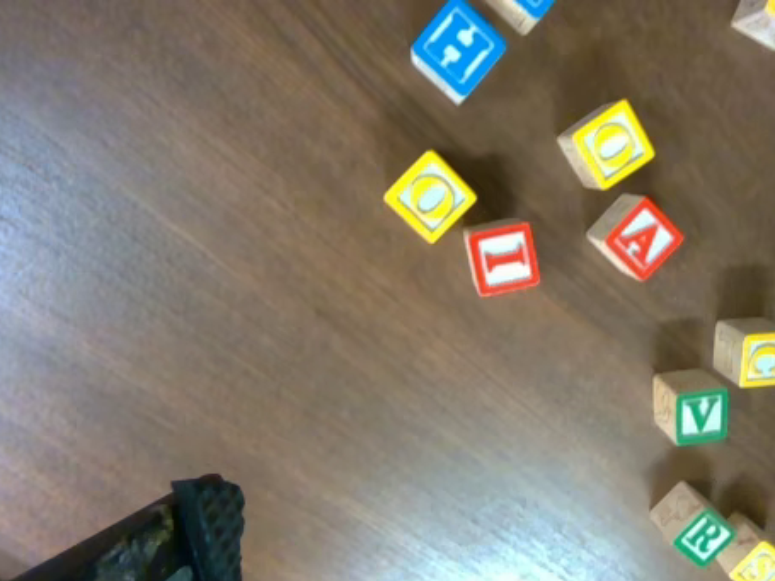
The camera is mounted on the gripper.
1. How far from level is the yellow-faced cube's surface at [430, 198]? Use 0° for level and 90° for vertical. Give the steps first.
Normal (right, down, forward): (-0.04, 0.23, -0.97)
Up: (-0.06, 0.22, -0.97)
Result: 1°
